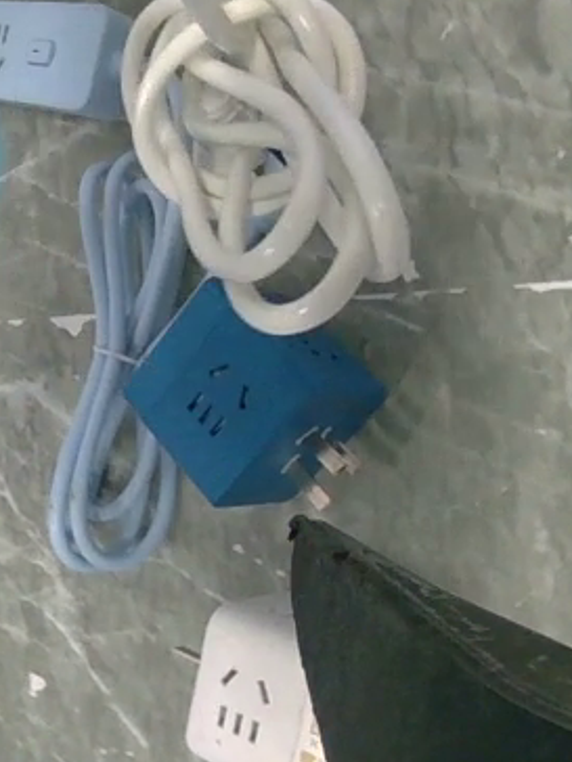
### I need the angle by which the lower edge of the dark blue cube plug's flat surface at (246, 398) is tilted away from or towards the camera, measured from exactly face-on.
2 degrees towards

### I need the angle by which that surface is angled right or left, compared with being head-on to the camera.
30 degrees left

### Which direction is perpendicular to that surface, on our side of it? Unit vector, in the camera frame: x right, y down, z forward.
[-0.46, -0.05, -0.89]

